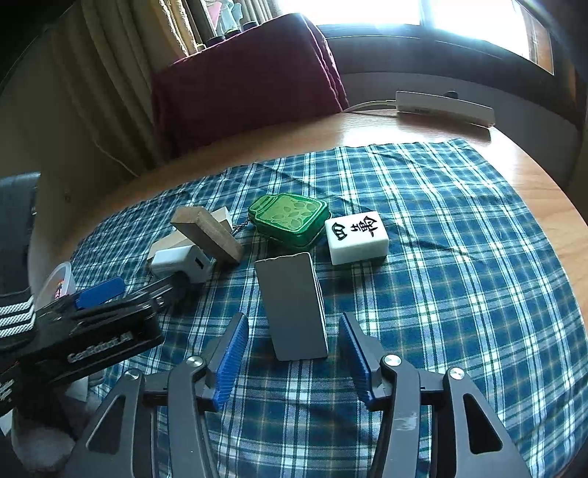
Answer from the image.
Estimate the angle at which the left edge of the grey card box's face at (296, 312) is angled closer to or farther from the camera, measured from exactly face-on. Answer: Farther from the camera by 8 deg.
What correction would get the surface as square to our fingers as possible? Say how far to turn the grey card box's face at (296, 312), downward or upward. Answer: Turn it downward by 9 deg.
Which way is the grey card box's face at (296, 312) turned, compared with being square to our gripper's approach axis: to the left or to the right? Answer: To the left.
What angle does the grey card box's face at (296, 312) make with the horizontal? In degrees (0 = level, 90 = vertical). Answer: 44 deg.
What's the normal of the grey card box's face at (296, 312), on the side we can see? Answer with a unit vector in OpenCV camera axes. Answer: x=-0.14, y=0.03, z=-0.99
